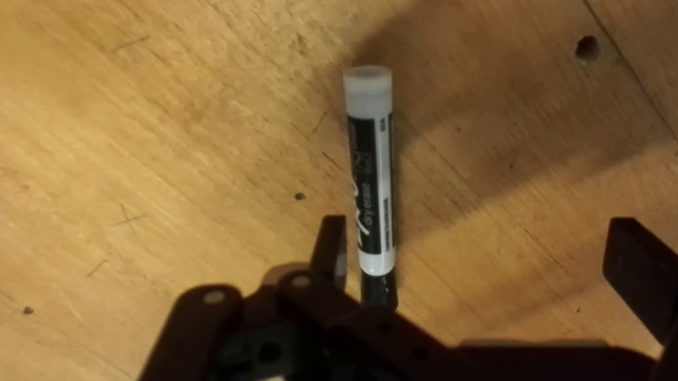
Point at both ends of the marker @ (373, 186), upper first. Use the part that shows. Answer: (368, 66) and (378, 309)
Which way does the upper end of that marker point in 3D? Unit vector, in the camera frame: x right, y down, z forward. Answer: (-0.07, -0.86, -0.51)
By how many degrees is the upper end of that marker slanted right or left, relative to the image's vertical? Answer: Left by 2 degrees.
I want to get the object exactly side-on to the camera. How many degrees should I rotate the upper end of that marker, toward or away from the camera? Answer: Turn it away from the camera by 33 degrees.
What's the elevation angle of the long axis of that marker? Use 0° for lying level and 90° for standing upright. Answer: 0 degrees.
